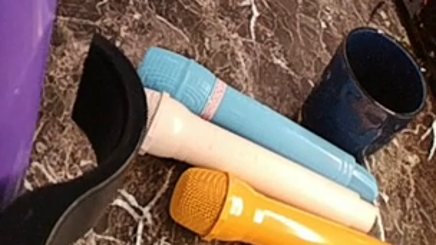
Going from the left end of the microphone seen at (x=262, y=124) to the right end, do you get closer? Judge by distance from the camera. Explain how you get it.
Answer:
Ends: right (x=380, y=191); left (x=142, y=61)
Axis, left to right (right, down, forward): x=0.88, y=0.45, z=0.17
Result: no
